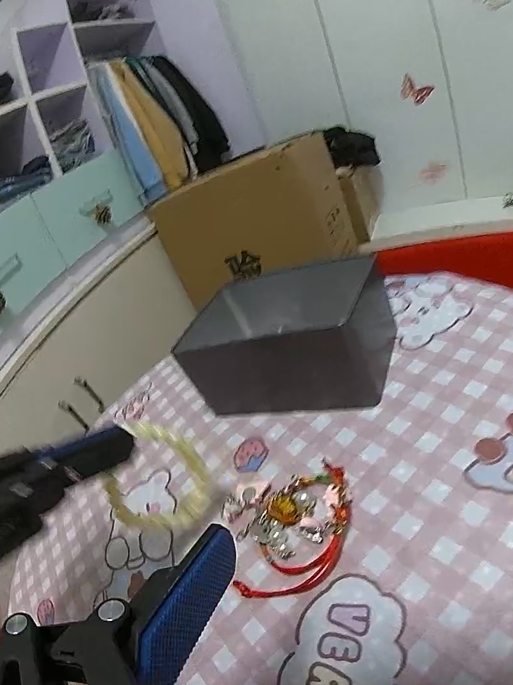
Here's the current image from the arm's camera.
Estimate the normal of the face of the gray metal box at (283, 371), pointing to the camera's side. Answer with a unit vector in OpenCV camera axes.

[-0.38, 0.62, -0.69]

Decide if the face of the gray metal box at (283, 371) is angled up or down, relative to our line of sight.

Down.

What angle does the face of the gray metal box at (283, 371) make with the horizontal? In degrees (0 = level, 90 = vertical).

90°.

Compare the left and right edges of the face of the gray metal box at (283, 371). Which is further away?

The left edge.

